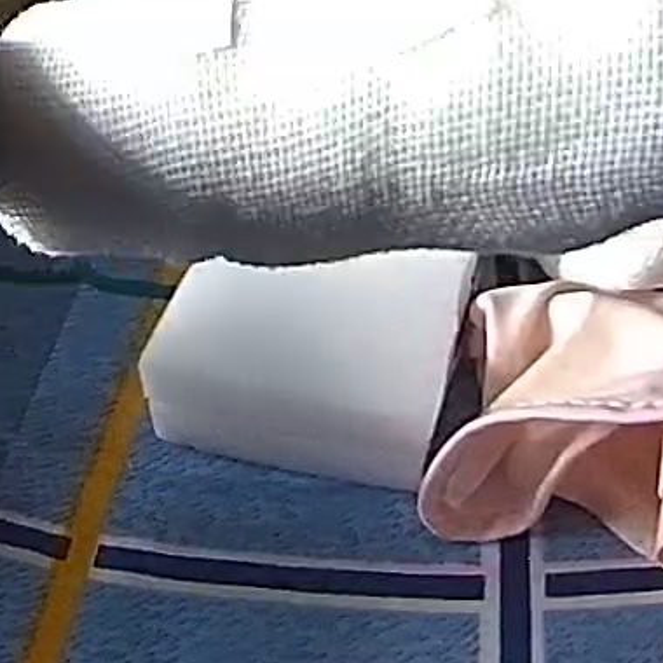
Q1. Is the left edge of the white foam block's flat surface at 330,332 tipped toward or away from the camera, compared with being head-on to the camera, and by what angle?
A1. 4° away from the camera

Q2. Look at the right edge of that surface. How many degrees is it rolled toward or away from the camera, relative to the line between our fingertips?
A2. 3° toward the camera

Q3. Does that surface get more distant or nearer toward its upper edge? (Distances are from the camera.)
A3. more distant

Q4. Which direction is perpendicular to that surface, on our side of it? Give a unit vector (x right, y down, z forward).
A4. (-0.05, -0.65, -0.76)

